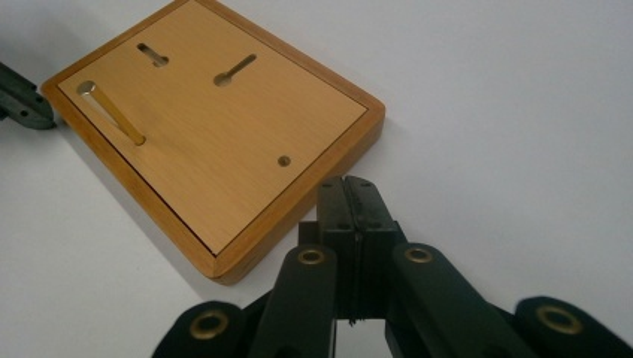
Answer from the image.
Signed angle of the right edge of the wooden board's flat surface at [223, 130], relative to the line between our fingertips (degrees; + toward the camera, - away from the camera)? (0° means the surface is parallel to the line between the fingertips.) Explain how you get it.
Normal (right, down, forward): [-0.07, -0.45, -0.89]
Line between the fingertips: [1.00, 0.01, 0.01]
Result: 4
